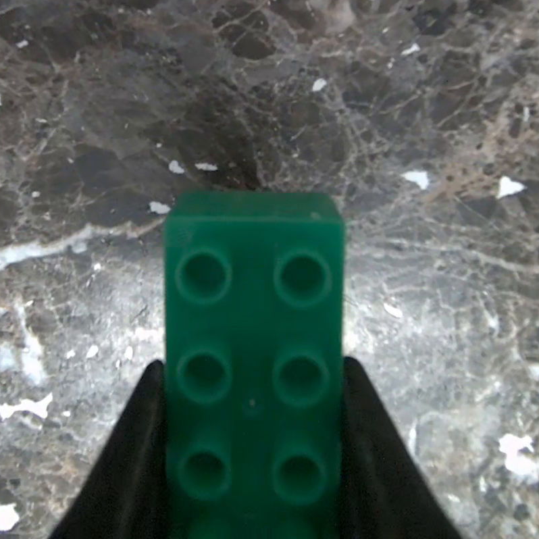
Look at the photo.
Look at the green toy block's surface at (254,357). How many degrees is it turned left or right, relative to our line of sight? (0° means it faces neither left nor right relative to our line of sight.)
0 deg
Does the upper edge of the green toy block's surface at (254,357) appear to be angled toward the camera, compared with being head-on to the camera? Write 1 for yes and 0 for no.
1
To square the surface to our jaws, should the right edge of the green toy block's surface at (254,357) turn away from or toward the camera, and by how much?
Turn it away from the camera by 1 deg
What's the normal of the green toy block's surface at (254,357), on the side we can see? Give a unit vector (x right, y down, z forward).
[0.04, 0.34, -0.94]
